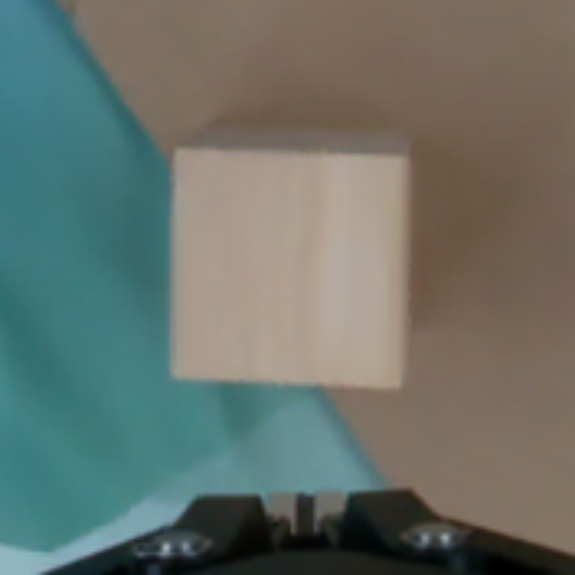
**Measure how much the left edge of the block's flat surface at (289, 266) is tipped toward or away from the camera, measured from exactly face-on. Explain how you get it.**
Normal (right, down, forward): (-0.08, 0.18, -0.98)
Result: Away by 5 degrees.

